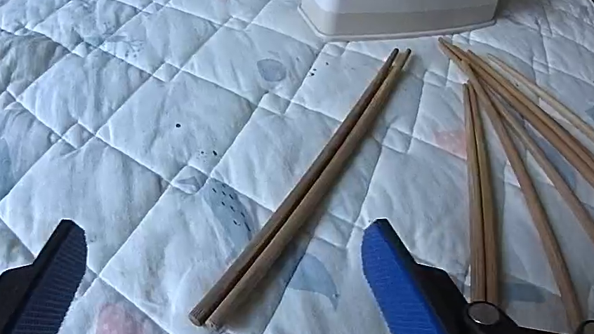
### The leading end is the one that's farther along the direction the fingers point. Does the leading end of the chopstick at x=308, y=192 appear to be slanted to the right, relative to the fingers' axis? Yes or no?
yes

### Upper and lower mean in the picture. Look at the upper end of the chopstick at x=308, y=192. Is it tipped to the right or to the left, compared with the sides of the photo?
right

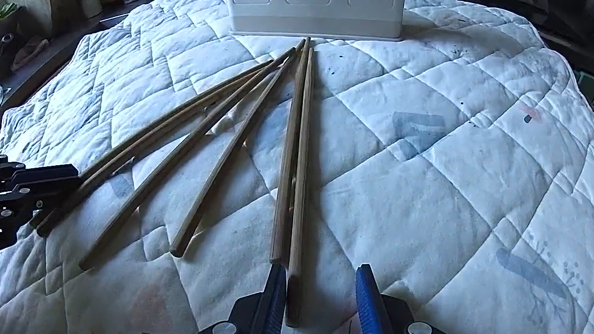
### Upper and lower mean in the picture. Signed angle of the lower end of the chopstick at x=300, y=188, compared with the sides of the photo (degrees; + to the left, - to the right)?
4

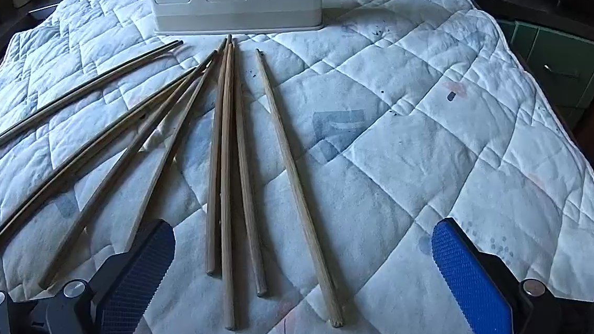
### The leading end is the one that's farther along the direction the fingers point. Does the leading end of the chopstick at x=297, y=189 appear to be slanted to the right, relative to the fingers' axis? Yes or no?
no

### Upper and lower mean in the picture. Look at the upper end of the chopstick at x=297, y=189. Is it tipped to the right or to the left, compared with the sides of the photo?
left

